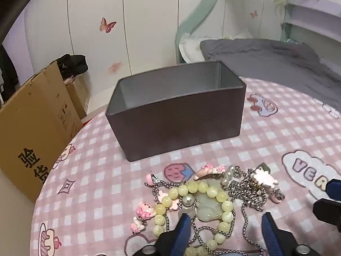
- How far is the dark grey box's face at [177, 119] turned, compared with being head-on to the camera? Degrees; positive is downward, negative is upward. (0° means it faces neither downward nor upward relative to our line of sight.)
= 35
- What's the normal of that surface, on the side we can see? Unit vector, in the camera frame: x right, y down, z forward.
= [0.13, 0.60, -0.79]
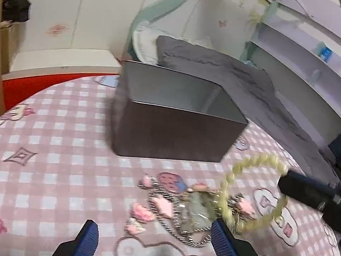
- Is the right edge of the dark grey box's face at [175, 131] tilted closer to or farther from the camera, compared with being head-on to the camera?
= farther
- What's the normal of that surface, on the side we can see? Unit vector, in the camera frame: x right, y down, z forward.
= [0.24, 0.66, -0.71]
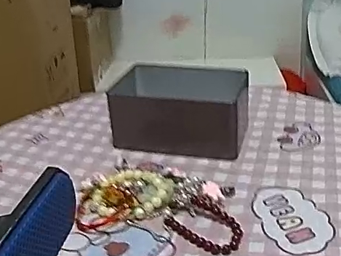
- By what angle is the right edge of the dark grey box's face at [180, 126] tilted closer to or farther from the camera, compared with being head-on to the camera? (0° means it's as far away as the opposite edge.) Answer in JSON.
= {"direction": "closer", "degrees": 17}
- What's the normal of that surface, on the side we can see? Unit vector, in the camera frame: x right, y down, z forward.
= [-0.28, 0.45, -0.85]
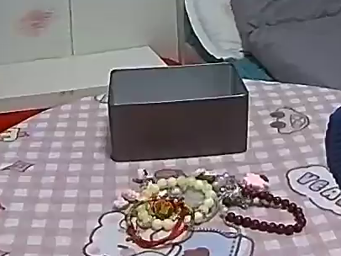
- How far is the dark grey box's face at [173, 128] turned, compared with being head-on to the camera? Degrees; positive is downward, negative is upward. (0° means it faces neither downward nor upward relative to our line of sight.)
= 28
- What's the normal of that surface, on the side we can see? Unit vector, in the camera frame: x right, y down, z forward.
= [0.08, 0.46, -0.88]
